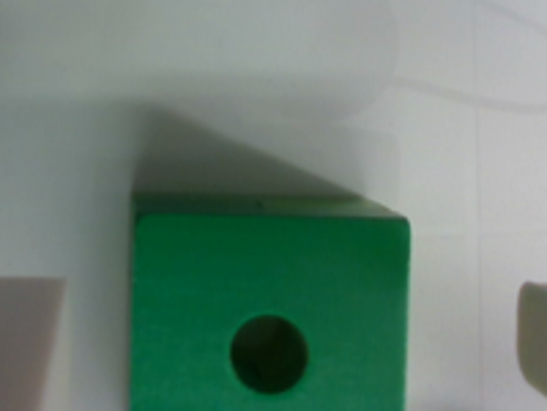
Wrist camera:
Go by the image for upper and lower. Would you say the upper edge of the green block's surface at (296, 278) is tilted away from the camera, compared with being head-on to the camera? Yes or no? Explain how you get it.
Normal (right, down, forward): [0.18, 0.18, -0.97]
Result: no
